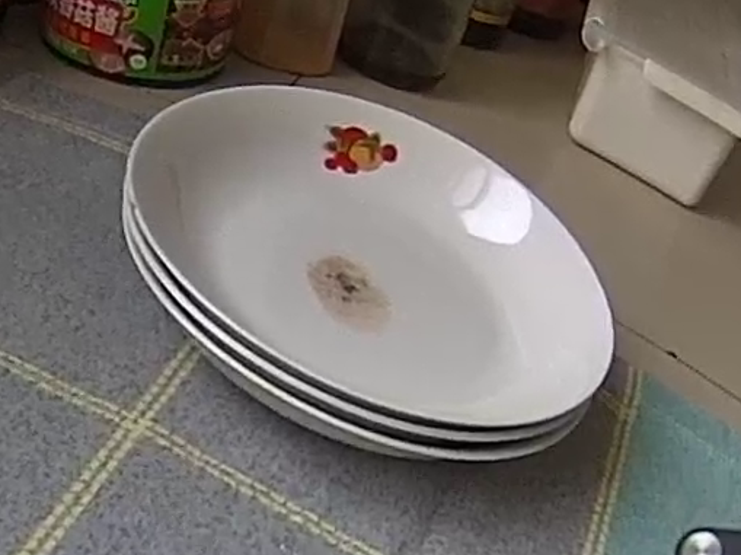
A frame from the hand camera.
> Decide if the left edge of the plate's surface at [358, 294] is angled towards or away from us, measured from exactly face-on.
towards us
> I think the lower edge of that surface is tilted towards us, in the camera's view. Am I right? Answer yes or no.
yes
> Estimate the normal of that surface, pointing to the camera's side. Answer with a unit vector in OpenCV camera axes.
x=0.35, y=-0.74, z=-0.58
